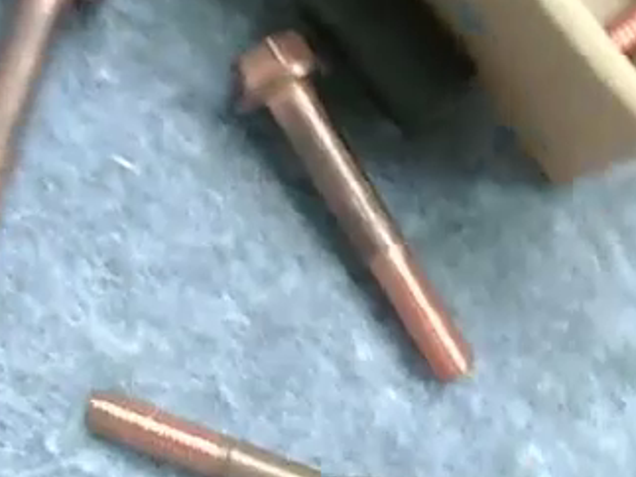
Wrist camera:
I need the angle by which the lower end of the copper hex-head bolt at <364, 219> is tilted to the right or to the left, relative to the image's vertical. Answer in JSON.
{"direction": "right", "degrees": 32}
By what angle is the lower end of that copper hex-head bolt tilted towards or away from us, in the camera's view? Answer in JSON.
{"direction": "none", "degrees": 0}
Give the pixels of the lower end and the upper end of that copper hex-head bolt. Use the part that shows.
<461, 377> and <256, 44>
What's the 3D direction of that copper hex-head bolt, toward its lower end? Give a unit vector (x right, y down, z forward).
(0.54, 0.84, -0.01)
